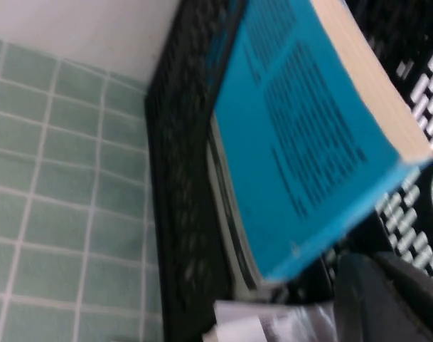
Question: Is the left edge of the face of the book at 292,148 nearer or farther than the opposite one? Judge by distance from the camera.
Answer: farther

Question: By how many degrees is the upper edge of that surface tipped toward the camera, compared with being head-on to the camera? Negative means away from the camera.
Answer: -5

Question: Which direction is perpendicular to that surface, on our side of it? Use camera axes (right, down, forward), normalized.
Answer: [-0.90, -0.03, -0.43]

